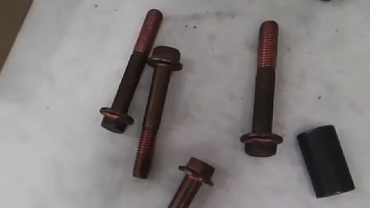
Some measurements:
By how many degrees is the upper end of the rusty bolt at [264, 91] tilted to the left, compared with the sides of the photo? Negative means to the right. -5
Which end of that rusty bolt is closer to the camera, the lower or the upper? lower
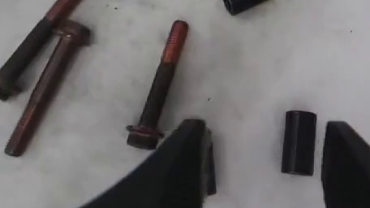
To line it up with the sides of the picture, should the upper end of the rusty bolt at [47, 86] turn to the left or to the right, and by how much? turn it 27° left
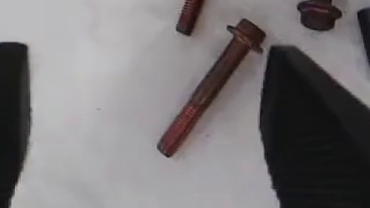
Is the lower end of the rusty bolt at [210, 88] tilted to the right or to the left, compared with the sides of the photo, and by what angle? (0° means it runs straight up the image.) 35° left
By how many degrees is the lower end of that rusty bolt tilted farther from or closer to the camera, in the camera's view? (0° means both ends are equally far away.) 0°
